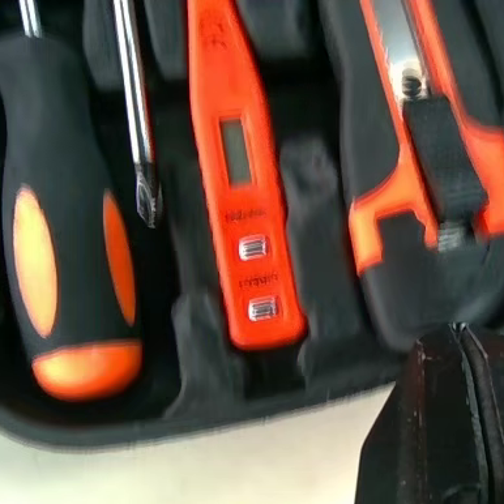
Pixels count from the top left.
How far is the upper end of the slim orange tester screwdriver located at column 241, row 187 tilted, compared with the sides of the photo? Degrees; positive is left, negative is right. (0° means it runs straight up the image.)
8
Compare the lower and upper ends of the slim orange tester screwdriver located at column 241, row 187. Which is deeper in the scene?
Upper
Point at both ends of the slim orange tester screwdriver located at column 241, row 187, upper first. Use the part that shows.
column 215, row 0 and column 264, row 348
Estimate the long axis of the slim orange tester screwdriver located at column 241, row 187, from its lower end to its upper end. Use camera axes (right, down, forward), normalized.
(-0.12, -0.96, 0.24)
